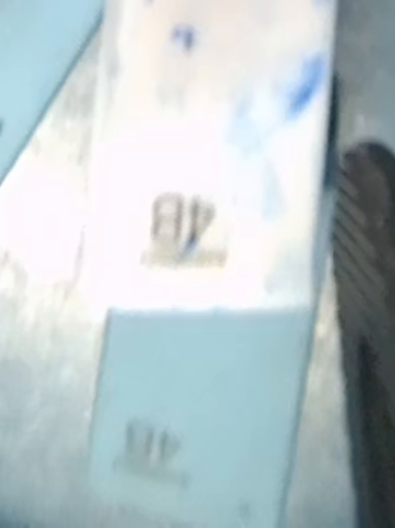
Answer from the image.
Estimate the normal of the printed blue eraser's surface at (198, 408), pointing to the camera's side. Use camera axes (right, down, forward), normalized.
x=-0.12, y=0.59, z=-0.80

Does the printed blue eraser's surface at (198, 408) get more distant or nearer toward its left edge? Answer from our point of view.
more distant

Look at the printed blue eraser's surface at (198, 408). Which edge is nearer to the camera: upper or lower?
the upper edge

